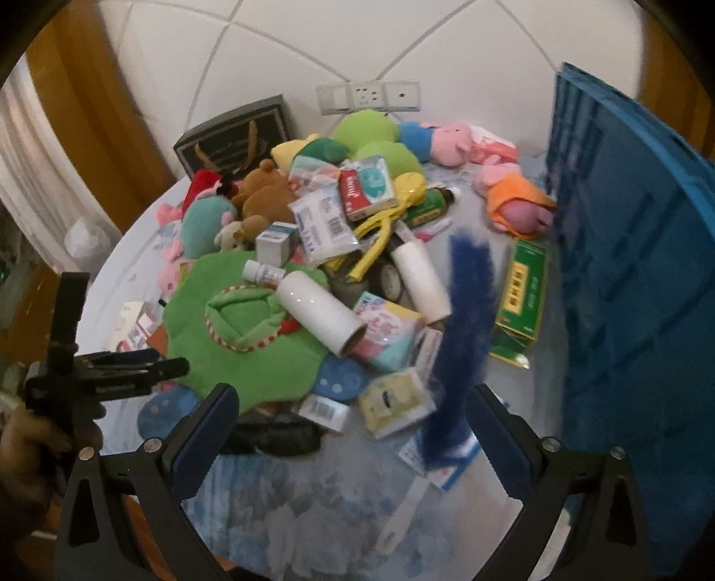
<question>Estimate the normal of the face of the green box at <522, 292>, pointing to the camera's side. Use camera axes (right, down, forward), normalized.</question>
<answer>[-0.13, -0.57, -0.81]</answer>
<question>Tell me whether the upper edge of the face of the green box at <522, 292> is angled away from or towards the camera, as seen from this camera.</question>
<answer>away from the camera</answer>
